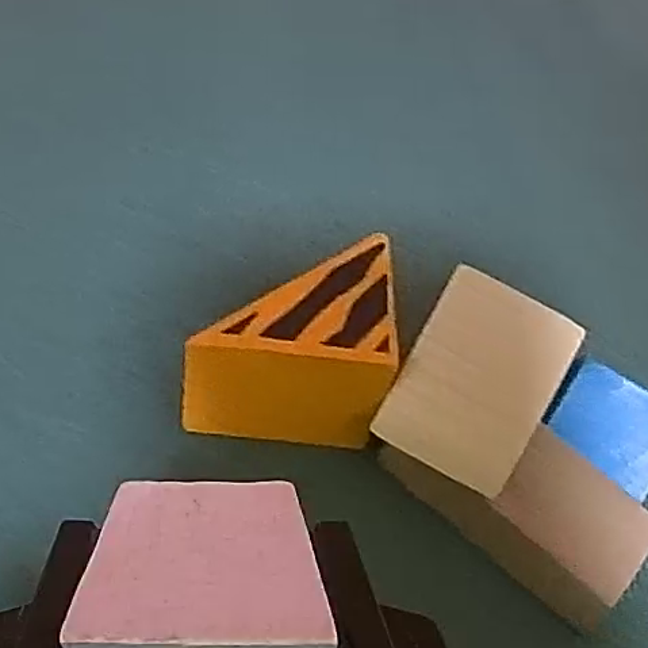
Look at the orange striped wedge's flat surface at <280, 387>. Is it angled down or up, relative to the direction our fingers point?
Down.
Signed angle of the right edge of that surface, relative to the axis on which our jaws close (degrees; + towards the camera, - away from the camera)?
5
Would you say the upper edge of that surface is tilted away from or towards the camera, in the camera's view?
Towards the camera.
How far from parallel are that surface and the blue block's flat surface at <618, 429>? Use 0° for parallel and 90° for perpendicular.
57 deg.
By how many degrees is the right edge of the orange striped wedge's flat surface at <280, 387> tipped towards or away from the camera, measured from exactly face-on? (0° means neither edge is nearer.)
3 deg towards the camera.
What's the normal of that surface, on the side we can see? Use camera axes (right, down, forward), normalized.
x=0.00, y=0.70, z=-0.71
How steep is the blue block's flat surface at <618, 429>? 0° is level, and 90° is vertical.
39 deg.
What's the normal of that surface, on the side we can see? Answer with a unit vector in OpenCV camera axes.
x=-0.21, y=-0.20, z=-0.96
